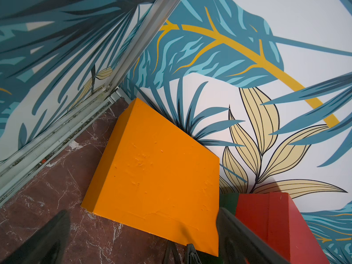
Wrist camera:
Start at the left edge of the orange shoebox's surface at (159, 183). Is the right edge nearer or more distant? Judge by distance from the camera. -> more distant
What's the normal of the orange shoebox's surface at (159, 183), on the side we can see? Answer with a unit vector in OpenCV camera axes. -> (0.70, -0.29, -0.65)
